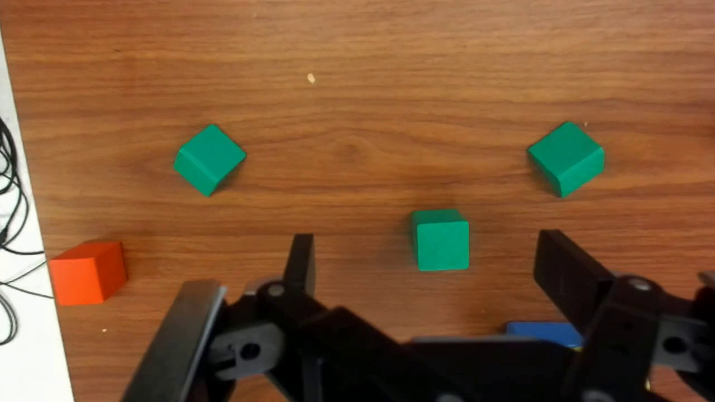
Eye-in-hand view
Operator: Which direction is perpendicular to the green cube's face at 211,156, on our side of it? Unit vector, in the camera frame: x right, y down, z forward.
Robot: x=0.48, y=-0.29, z=-0.83
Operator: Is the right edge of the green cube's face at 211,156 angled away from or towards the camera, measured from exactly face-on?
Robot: away from the camera
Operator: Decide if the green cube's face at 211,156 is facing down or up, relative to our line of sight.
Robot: up
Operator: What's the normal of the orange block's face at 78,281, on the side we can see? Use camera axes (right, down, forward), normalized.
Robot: x=0.00, y=0.22, z=-0.98
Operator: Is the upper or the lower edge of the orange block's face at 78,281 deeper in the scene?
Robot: the lower edge
